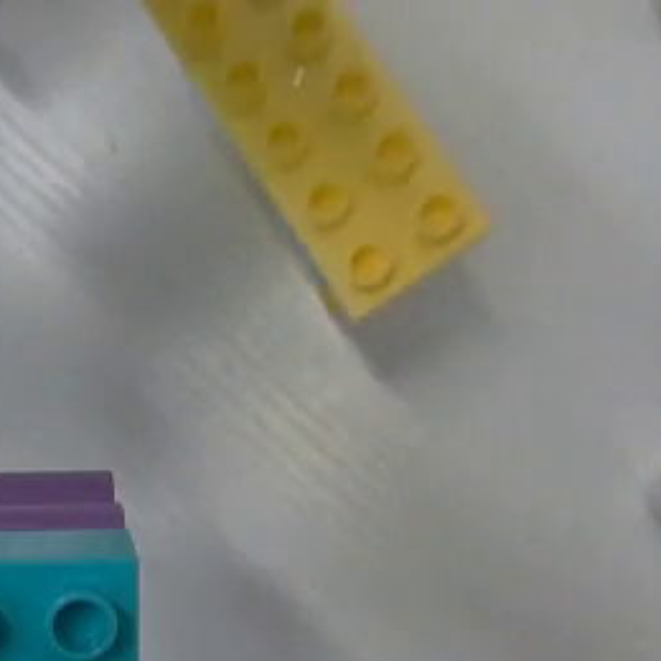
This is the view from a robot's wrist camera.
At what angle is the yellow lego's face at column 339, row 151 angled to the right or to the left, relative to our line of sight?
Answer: Left by 3 degrees.
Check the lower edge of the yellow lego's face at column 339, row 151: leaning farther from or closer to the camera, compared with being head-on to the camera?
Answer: Closer.
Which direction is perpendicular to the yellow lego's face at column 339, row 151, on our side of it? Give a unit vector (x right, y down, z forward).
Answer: [-0.04, -0.16, -0.99]
